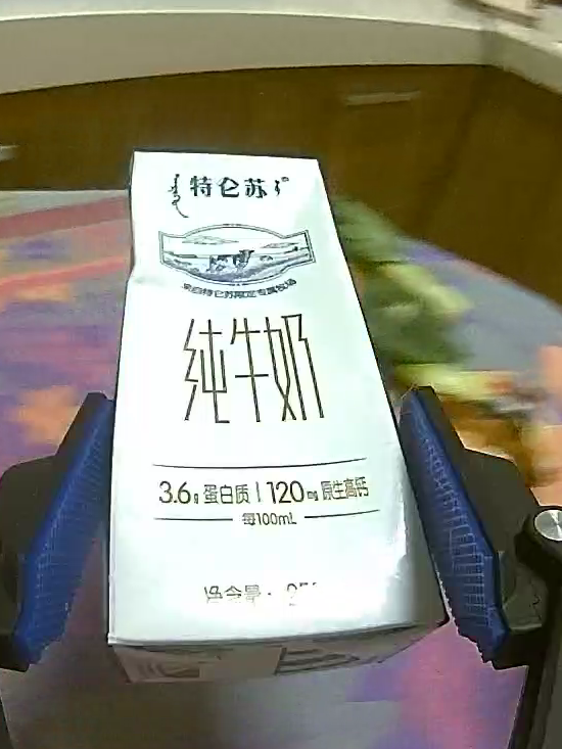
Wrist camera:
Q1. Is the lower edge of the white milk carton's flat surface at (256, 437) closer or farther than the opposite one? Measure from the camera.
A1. closer

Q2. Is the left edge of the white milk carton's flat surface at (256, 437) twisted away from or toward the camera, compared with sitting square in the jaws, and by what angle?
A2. toward the camera by 4 degrees

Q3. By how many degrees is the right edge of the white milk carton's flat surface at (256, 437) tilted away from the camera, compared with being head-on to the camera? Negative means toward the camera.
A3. 5

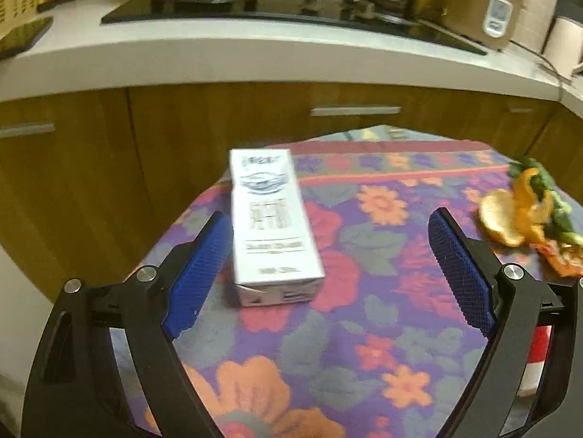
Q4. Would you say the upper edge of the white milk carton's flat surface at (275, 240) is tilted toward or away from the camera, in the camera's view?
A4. away from the camera

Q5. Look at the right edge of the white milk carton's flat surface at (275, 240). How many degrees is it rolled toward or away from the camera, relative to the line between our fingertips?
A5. away from the camera by 10 degrees

